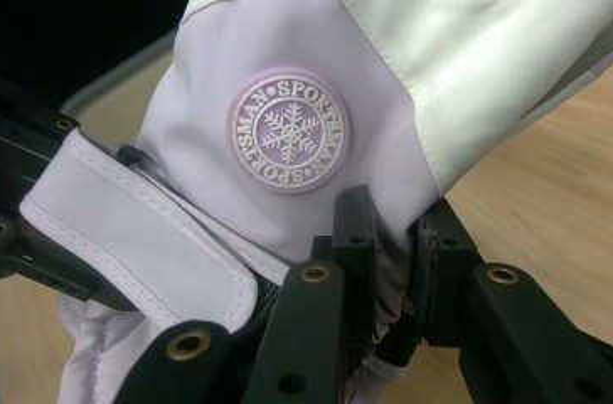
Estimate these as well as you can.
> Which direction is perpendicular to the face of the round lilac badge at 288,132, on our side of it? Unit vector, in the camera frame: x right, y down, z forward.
(-0.02, 0.07, -1.00)
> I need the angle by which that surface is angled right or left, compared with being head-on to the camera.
Left by 4°
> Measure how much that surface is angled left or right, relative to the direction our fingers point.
Right by 6°
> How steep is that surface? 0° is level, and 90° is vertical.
42°
